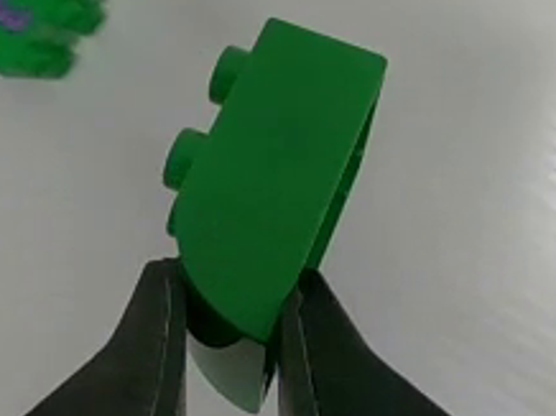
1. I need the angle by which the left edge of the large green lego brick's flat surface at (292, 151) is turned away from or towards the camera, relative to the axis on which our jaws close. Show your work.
Normal (right, down, forward): x=0.04, y=-0.39, z=-0.92
Line between the fingertips: x=1.00, y=-0.01, z=0.03
Result: towards the camera by 1°
